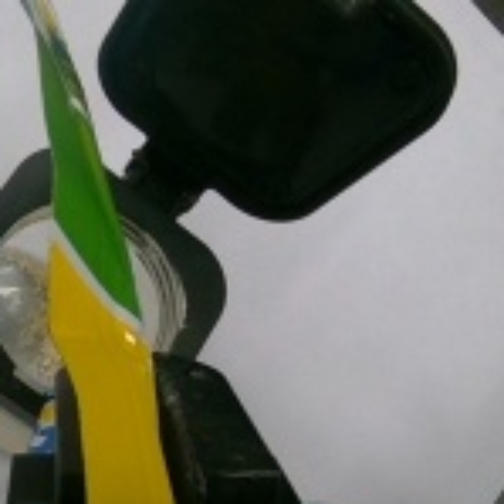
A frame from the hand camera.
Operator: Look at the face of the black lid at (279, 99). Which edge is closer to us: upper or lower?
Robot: upper
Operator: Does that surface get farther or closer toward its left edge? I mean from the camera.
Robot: farther
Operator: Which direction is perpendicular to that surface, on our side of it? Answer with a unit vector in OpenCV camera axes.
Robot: (-0.35, 0.63, -0.69)
